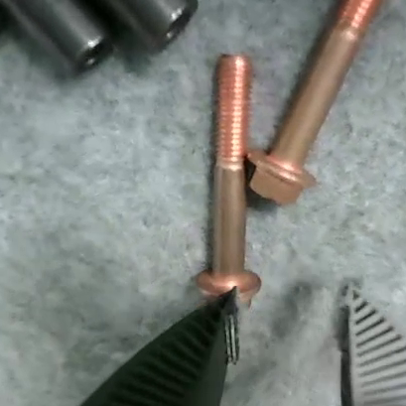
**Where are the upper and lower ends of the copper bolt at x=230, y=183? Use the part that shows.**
x=235, y=55 and x=226, y=302

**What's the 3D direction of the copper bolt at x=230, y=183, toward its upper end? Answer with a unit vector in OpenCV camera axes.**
x=0.02, y=-0.97, z=-0.26

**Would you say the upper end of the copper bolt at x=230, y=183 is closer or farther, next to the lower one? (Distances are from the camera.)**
Closer

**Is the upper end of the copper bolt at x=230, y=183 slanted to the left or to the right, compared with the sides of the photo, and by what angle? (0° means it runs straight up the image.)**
Right by 2°

